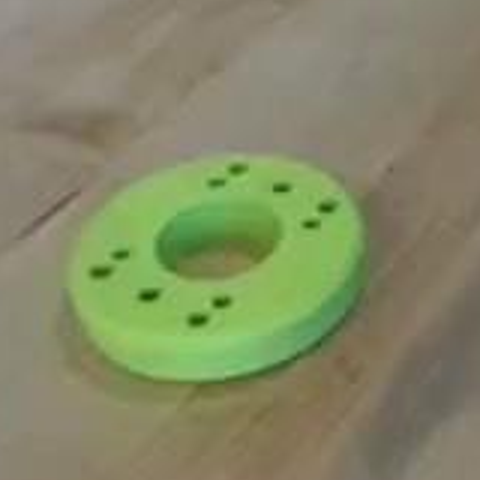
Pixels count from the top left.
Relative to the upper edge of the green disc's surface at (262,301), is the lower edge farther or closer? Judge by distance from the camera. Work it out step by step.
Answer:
Normal (right, down, forward): [-0.15, -0.72, -0.68]
Result: Closer.
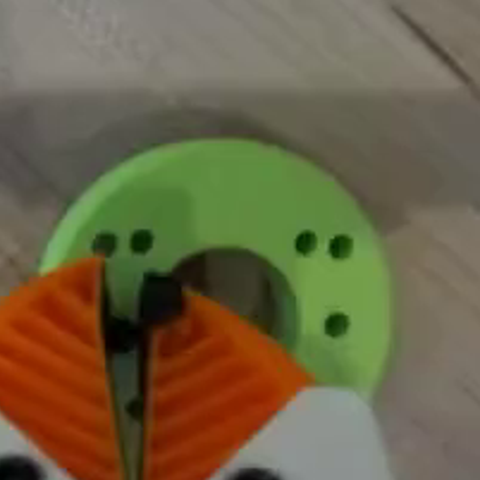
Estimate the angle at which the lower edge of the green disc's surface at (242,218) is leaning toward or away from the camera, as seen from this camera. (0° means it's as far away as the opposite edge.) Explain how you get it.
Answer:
Normal (right, down, forward): [0.18, 0.09, -0.98]
Result: 4° away from the camera.
